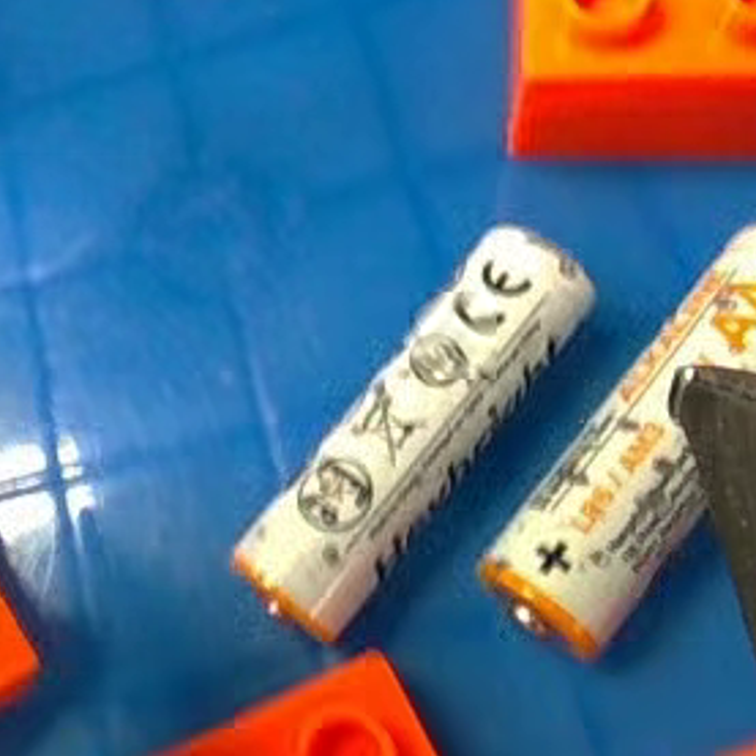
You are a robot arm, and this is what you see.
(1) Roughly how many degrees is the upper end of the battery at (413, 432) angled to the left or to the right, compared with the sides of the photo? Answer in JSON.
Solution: {"direction": "right", "degrees": 39}
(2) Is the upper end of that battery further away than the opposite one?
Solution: Yes.
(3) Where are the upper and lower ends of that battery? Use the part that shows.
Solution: (559, 250) and (270, 608)
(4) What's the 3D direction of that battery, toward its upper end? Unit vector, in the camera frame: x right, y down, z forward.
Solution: (0.61, -0.76, 0.22)
